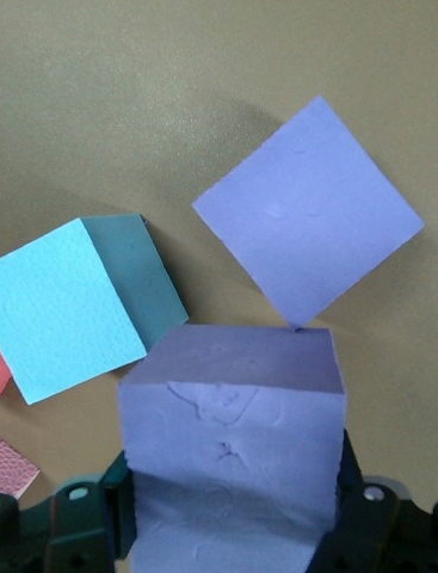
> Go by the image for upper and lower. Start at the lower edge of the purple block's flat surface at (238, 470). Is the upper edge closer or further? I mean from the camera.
closer
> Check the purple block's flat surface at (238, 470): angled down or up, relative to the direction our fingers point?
down
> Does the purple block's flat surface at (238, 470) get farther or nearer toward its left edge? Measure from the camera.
farther
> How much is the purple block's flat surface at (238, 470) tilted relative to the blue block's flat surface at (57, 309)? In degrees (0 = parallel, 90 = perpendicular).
4 degrees
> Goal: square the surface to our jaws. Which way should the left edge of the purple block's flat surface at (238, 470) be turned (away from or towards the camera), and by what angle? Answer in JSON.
{"turn": "towards", "degrees": 4}
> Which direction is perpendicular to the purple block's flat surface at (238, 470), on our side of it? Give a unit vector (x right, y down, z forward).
[-0.17, 0.23, -0.96]
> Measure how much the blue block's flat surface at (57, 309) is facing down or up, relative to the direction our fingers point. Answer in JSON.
{"direction": "down", "degrees": 5}
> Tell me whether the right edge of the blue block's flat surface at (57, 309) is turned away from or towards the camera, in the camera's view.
towards
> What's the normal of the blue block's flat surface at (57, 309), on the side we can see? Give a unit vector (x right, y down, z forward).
[-0.19, 0.16, -0.97]
